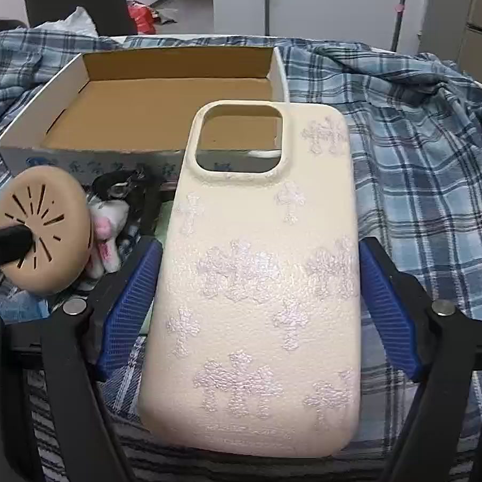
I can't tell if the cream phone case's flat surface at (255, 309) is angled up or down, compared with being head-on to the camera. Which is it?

Up

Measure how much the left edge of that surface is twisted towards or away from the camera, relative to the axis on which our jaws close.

3° away

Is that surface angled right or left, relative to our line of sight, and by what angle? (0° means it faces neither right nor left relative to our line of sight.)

2° left

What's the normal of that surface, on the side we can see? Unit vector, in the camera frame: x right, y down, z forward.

(-0.08, -0.42, -0.91)

